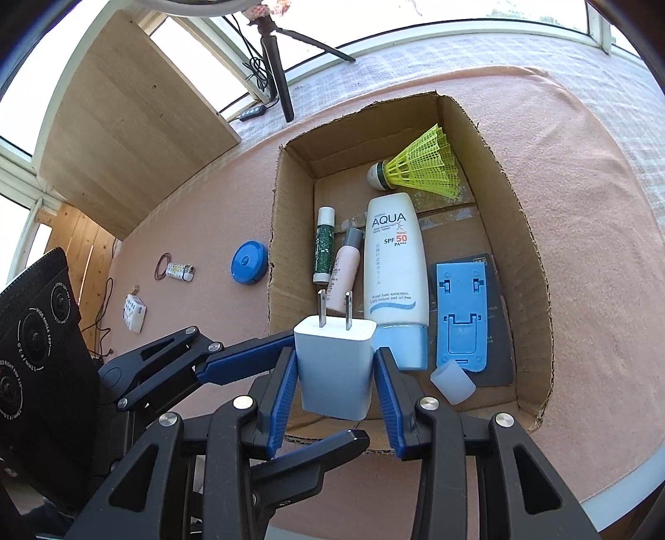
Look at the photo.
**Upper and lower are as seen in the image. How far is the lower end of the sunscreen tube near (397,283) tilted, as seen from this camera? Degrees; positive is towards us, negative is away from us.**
26

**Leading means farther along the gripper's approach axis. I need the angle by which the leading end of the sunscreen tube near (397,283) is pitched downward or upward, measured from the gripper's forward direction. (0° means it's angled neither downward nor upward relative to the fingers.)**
53 degrees up

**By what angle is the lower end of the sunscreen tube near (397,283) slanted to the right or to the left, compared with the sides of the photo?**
5 degrees right

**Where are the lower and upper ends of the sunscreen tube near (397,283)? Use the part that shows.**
(403,372) and (386,194)

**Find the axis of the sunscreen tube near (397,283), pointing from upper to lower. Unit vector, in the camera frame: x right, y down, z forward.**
(-0.01, 0.90, -0.45)

